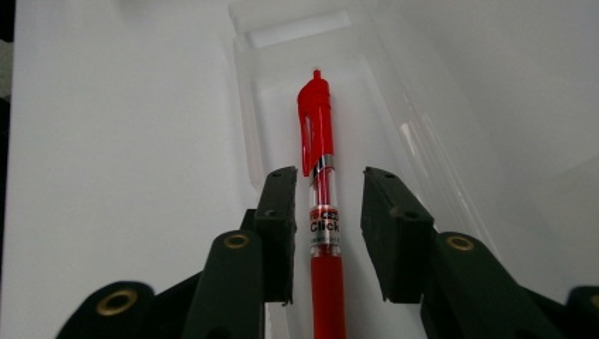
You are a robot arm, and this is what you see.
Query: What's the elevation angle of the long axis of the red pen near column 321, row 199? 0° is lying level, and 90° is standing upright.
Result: 0 degrees
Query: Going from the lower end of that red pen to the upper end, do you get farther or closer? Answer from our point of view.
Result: farther
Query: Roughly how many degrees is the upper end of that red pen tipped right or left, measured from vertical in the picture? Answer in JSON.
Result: {"direction": "left", "degrees": 4}
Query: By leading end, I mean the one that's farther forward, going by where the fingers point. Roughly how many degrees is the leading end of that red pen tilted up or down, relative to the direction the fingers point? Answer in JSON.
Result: {"direction": "up", "degrees": 45}
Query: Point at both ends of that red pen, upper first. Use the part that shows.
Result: column 312, row 70 and column 331, row 338
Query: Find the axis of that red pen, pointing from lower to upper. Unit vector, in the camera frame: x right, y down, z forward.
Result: (-0.03, -0.89, 0.46)
